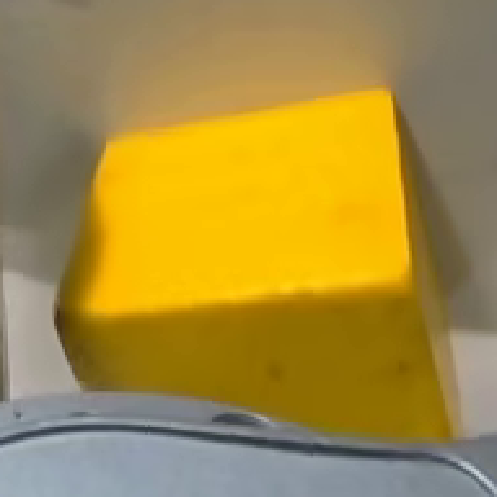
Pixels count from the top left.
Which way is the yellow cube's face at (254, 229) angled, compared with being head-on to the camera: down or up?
up
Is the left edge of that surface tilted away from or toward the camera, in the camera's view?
away from the camera
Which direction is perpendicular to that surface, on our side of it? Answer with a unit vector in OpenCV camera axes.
[-0.22, -0.73, -0.65]
